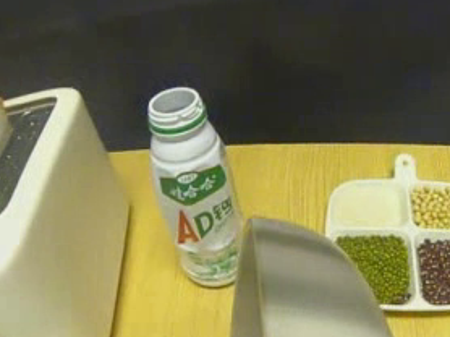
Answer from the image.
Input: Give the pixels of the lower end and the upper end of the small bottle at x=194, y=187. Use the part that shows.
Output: x=220, y=286 and x=175, y=87
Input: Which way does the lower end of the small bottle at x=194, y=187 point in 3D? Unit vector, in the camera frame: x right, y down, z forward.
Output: x=0.14, y=0.85, z=0.51
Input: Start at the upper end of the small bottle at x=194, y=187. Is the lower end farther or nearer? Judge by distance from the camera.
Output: Farther.
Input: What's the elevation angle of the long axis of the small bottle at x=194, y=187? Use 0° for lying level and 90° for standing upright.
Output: 82 degrees.
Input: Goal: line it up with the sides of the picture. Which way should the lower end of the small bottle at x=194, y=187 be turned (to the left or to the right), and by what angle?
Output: Turn it left by 13 degrees.
